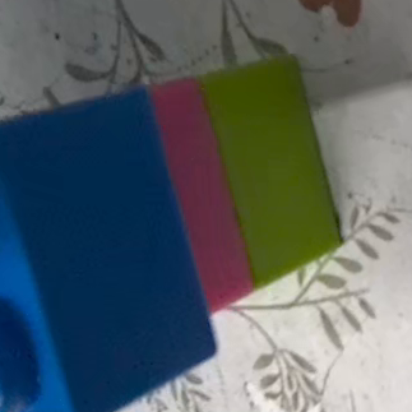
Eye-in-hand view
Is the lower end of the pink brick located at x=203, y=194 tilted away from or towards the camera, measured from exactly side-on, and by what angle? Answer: Away by 8°
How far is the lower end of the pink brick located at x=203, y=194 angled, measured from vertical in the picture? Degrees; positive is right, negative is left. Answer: 15
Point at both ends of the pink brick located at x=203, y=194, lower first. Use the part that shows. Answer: x=234, y=307 and x=173, y=80
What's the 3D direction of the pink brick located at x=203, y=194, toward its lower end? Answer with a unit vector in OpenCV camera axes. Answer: x=0.27, y=0.95, z=0.15
